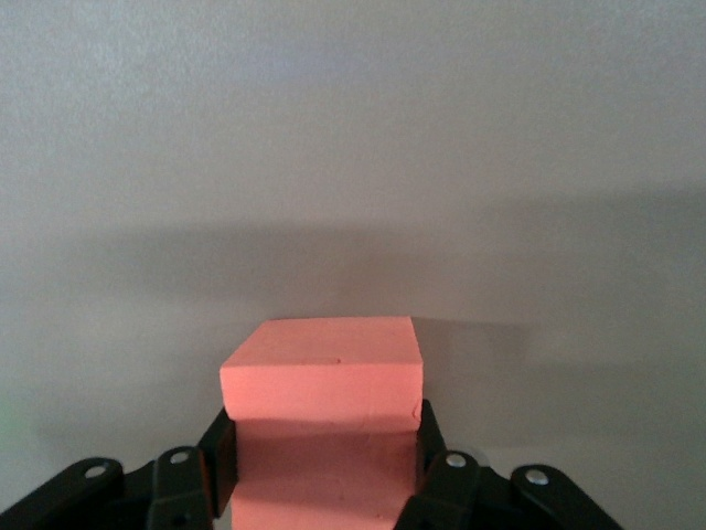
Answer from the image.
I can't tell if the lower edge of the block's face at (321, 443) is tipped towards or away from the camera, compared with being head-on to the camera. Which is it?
Away
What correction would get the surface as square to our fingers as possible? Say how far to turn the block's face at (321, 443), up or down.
Turn it 6° up
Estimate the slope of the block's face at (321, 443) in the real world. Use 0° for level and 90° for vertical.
8°
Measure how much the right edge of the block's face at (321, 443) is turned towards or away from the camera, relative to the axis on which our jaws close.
3° towards
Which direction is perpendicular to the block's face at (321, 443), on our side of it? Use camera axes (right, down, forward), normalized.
(-0.06, 0.18, -0.98)
